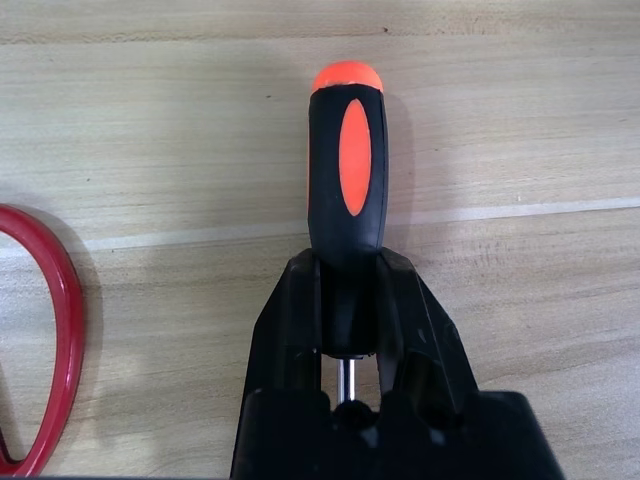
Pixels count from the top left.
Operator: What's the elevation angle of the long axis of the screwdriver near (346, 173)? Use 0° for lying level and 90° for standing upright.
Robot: 7 degrees
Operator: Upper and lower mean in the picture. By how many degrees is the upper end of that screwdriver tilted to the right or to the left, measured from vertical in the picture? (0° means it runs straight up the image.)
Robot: Right by 2 degrees
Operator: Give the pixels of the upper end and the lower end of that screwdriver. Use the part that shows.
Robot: (350, 61) and (343, 277)
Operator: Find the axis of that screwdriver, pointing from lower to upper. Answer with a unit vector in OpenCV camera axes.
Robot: x=0.03, y=-1.00, z=0.01
